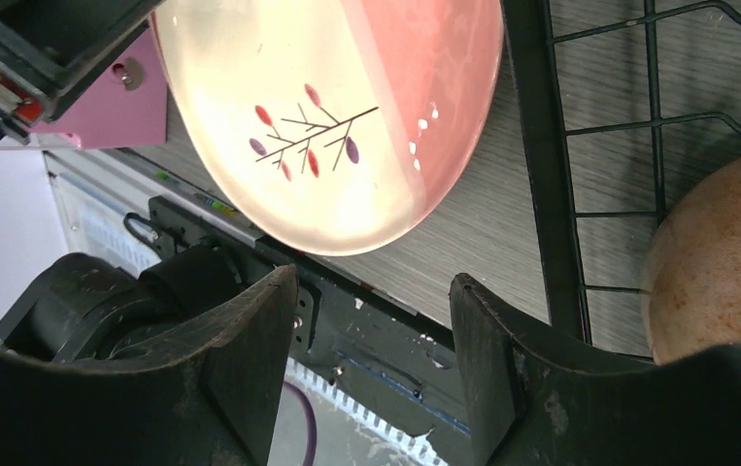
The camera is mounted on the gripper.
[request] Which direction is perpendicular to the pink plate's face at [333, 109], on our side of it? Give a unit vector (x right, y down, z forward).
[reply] x=-0.59, y=0.32, z=-0.74
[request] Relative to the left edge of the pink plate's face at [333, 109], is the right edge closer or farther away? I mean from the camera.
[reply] Closer.
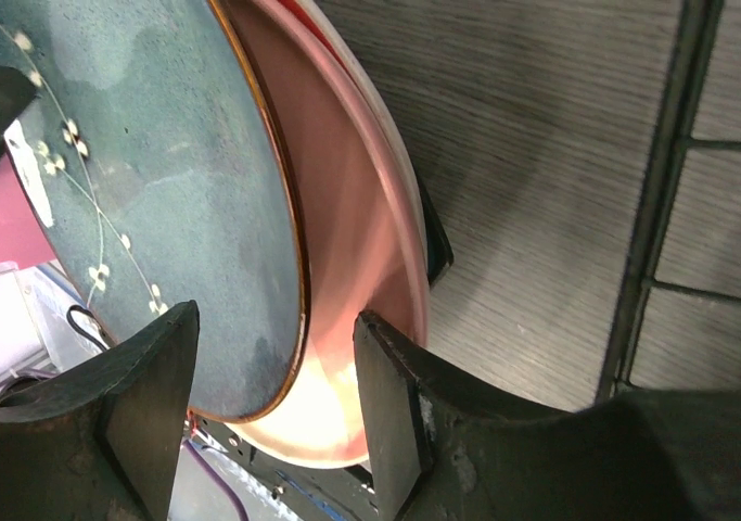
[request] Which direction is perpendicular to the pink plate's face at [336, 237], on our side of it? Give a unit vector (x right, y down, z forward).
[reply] x=-0.53, y=0.45, z=-0.72
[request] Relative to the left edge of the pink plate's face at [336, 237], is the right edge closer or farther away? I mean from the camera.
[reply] Closer.
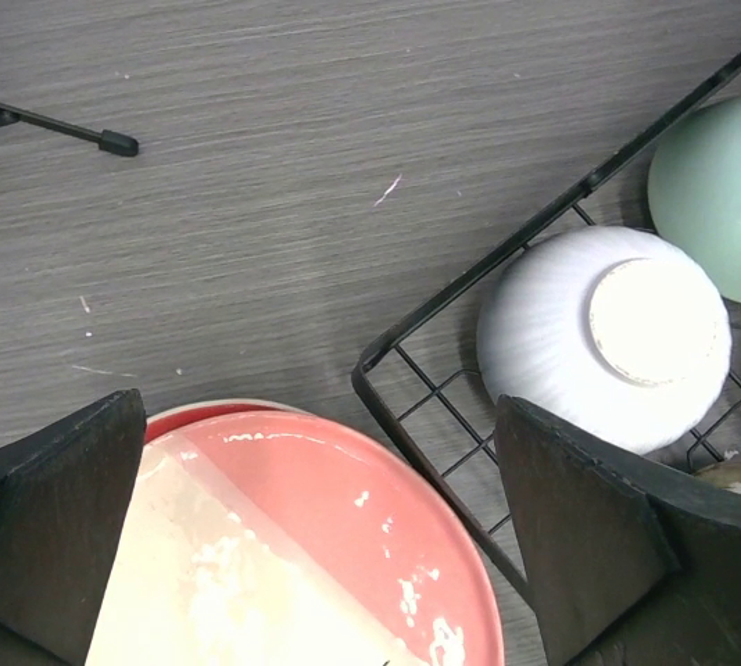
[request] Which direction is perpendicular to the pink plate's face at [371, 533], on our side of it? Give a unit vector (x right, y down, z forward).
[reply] x=-0.03, y=-0.16, z=-0.99
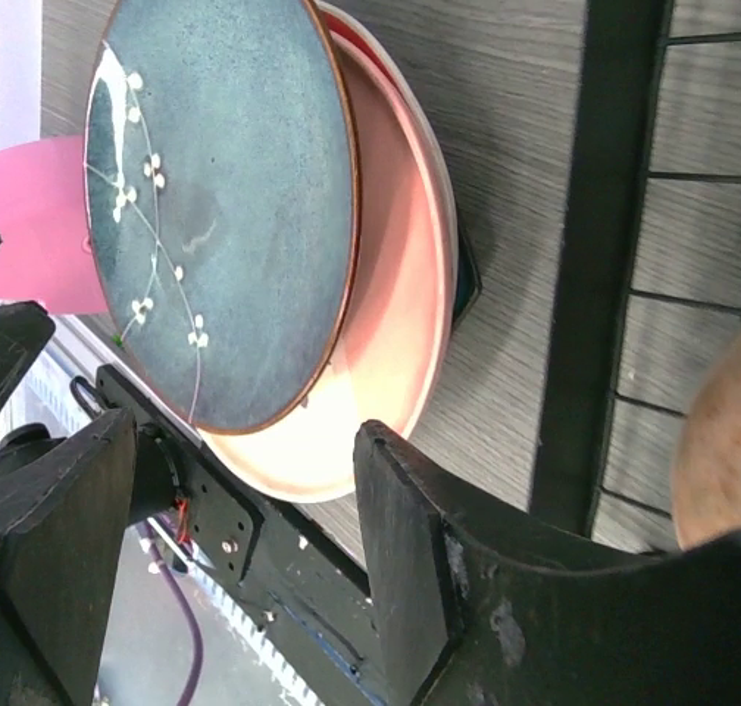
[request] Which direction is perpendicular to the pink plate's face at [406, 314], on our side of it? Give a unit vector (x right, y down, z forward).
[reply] x=-0.69, y=0.18, z=-0.70
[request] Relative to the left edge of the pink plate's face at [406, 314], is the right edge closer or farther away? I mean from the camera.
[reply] Closer.
